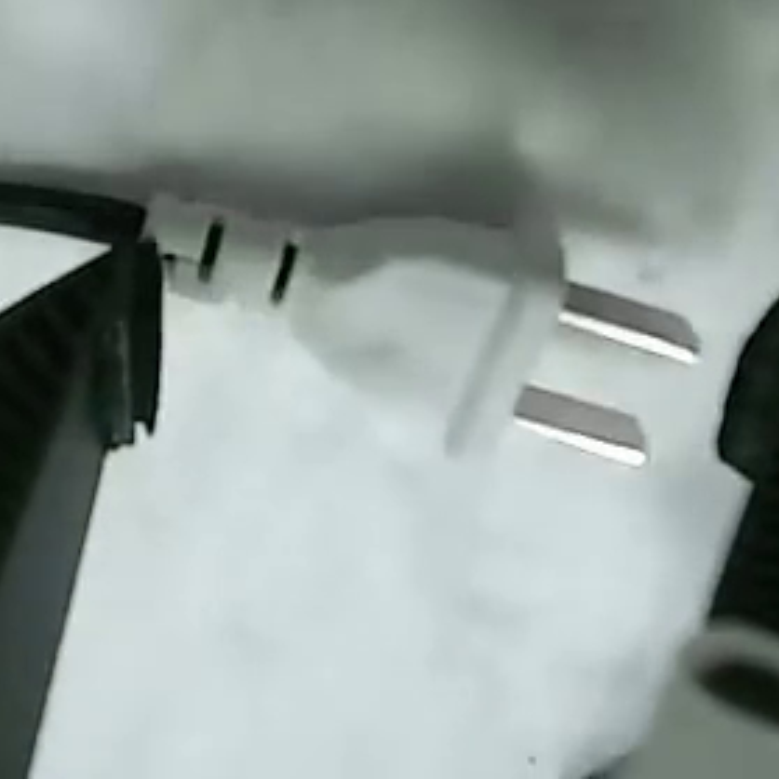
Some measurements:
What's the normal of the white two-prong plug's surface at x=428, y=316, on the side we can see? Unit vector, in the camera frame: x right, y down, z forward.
x=0.22, y=0.65, z=-0.73
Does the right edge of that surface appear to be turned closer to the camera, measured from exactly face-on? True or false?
False.
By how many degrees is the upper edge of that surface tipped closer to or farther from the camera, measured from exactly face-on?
Closer to the camera by 39°.
